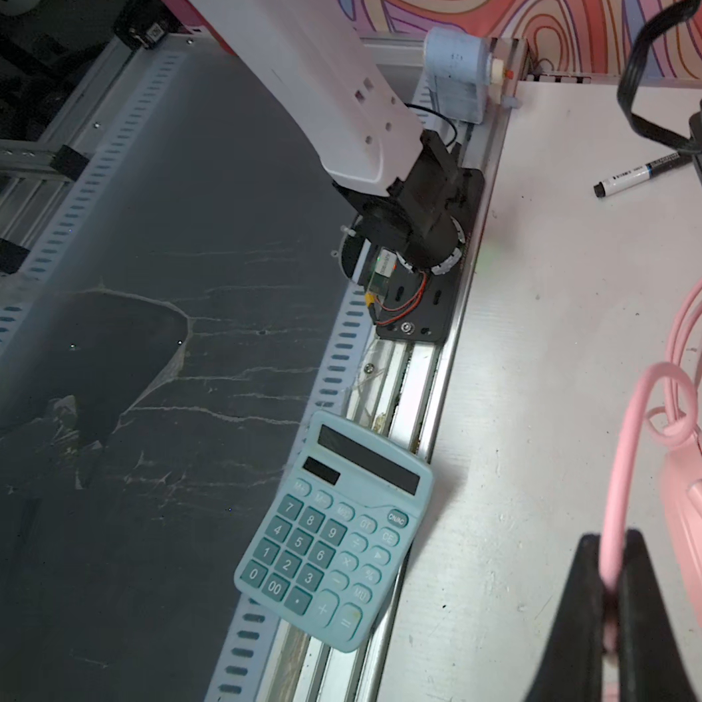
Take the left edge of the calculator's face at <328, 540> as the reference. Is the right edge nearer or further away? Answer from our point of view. Nearer
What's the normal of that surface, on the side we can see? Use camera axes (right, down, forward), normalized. x=-0.50, y=-0.18, z=-0.85
